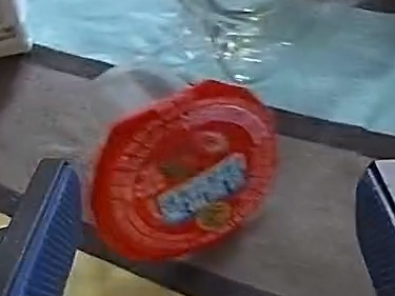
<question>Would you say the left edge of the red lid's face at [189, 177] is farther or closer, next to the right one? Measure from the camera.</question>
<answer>Closer</answer>
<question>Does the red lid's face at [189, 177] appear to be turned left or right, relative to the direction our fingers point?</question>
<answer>Right</answer>
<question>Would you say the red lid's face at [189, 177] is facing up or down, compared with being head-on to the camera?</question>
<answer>Down</answer>
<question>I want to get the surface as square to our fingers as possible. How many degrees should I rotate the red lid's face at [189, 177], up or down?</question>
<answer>Turn it up by 8 deg</answer>
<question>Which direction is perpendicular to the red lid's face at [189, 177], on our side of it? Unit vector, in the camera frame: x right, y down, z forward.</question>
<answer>[0.44, 0.51, -0.74]</answer>
